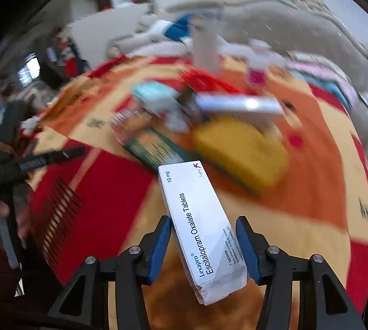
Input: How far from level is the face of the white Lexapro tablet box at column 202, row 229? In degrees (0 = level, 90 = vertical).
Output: 11°
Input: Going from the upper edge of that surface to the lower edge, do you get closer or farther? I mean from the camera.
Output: Closer
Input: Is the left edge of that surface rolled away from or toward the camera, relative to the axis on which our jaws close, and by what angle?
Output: 4° toward the camera
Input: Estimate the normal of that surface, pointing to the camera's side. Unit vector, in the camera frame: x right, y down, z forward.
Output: x=0.00, y=-0.69, z=-0.73
